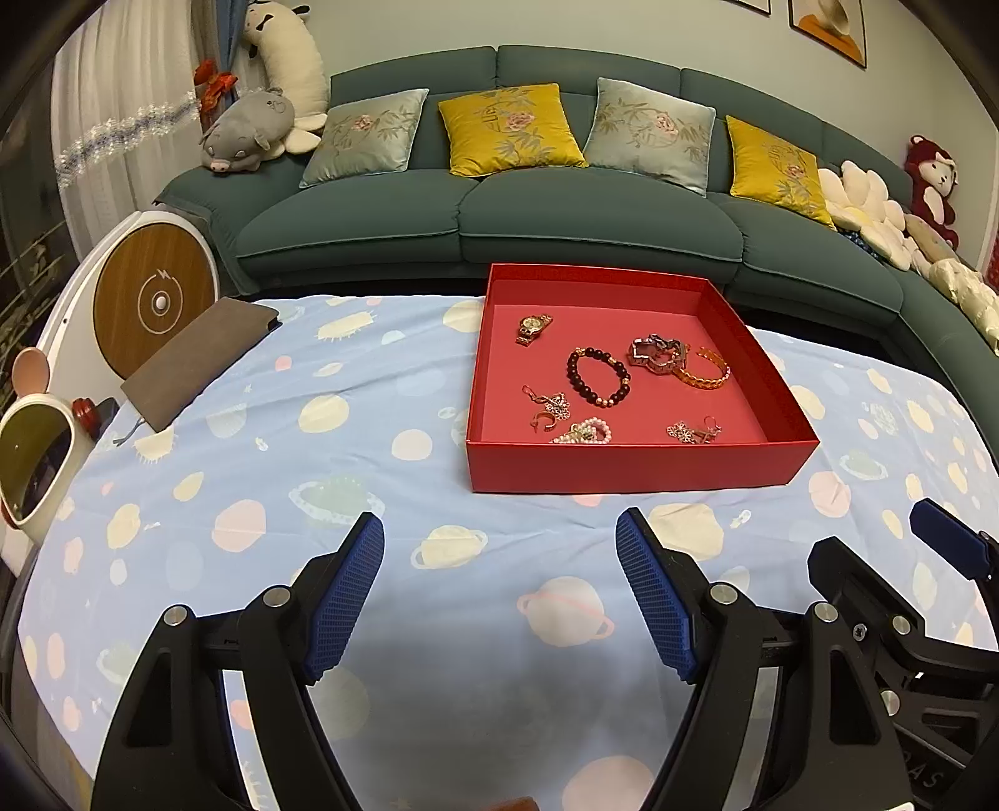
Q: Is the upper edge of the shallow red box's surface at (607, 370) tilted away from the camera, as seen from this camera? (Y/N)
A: Y
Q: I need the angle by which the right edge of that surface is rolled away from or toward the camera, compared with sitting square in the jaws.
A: 2° toward the camera
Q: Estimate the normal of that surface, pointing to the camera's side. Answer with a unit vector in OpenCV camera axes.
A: (-0.02, -0.71, -0.70)
